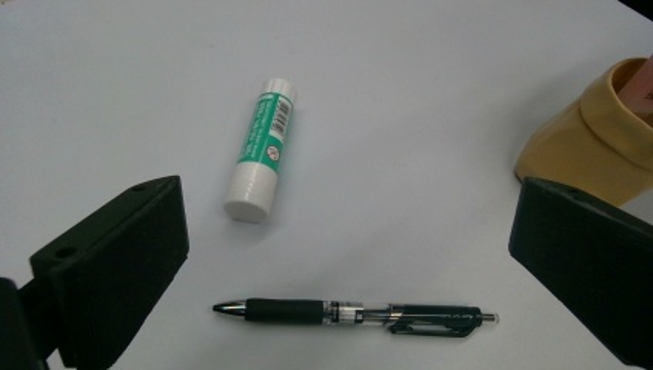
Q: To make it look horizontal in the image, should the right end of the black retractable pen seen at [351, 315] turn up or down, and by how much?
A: turn it up by 4 degrees
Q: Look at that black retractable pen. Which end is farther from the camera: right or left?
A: right
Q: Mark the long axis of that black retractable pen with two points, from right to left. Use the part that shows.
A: [499, 324] and [213, 306]
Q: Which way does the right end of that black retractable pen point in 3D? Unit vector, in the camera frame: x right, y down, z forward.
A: x=0.99, y=0.11, z=0.13
